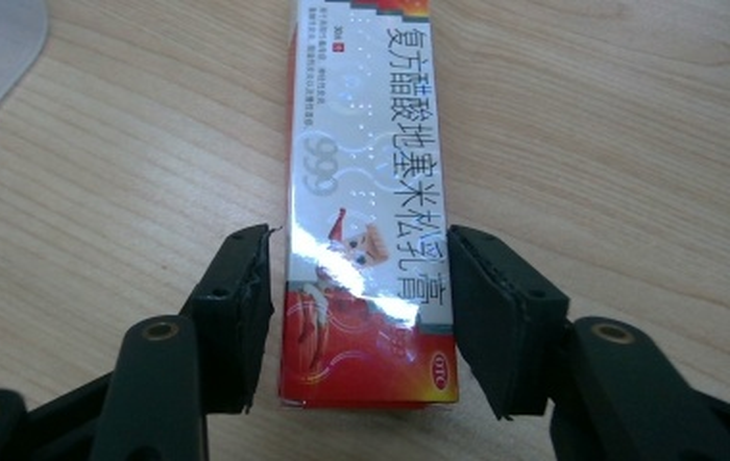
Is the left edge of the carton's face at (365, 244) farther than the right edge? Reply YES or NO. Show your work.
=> Normal (right, down, forward): (0.15, -0.25, -0.96)
Result: NO
